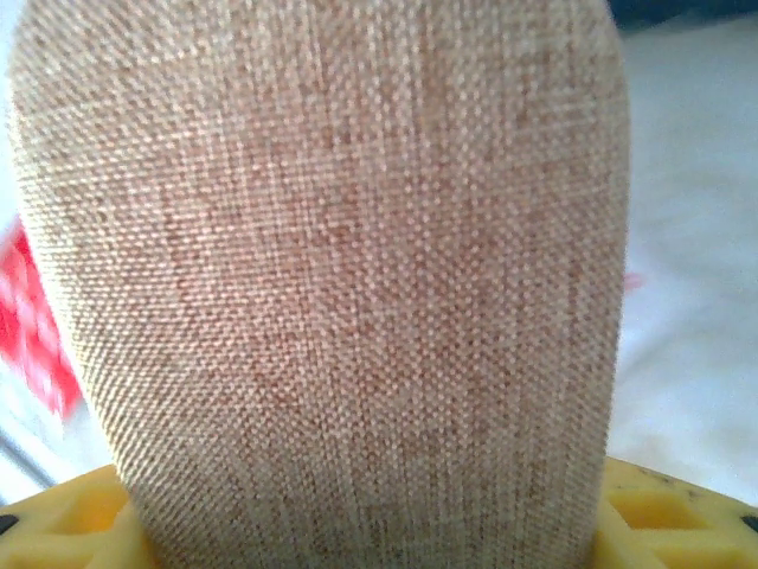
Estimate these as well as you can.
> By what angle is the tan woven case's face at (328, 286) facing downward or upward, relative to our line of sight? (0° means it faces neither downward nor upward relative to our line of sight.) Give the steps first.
Normal (right, down, forward): x=0.01, y=0.23, z=-0.97
Result: 14 degrees down
